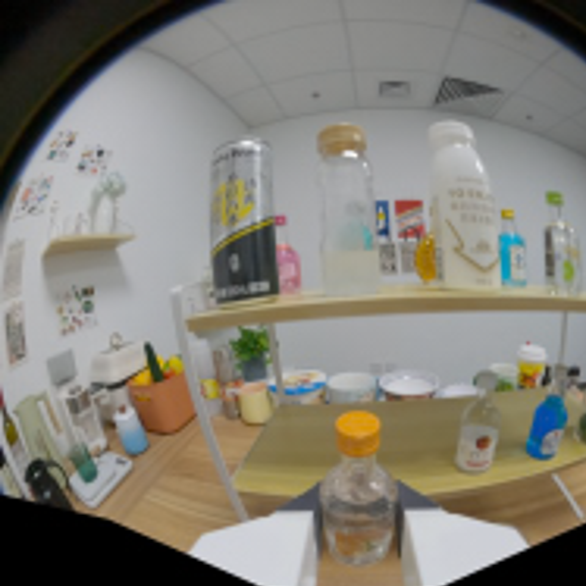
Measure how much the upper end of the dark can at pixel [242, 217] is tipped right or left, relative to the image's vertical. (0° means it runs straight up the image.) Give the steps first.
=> Ends: upper [246, 140]; lower [245, 298]
Result: 0°
